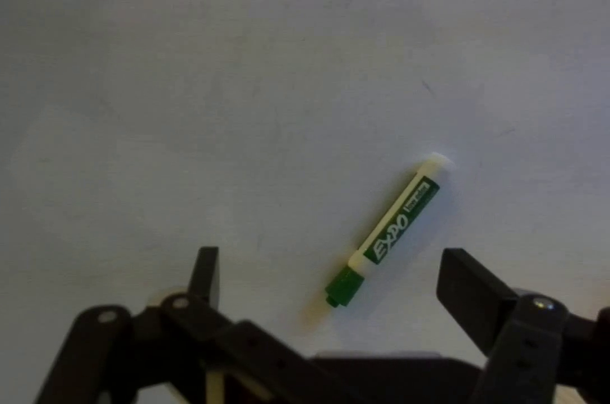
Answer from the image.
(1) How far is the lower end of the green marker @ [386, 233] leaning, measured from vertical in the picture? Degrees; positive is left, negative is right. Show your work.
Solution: Ends: lower [329, 304]; upper [446, 157]
Result: 39
